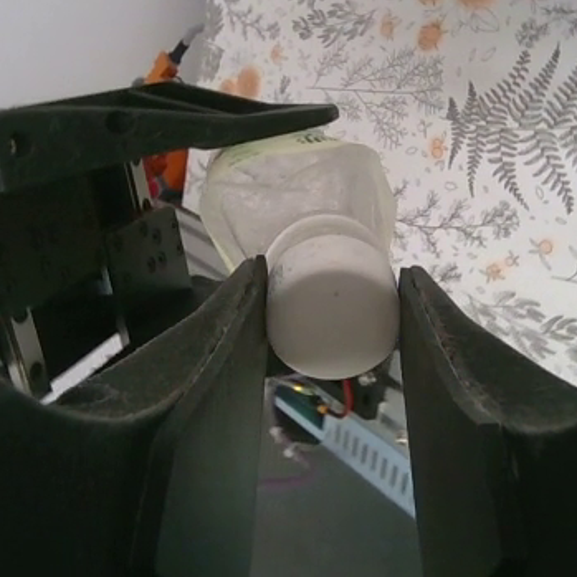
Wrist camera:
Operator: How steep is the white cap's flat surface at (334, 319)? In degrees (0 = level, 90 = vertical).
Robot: 55 degrees
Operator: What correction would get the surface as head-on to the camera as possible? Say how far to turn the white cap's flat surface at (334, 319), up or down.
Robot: turn it 32 degrees up
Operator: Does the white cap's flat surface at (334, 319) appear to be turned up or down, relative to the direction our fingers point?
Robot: up
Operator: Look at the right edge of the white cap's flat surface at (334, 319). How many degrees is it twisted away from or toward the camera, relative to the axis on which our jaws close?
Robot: 3 degrees away
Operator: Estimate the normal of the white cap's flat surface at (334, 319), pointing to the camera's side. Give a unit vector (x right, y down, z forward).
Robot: (-0.02, 0.50, -0.87)
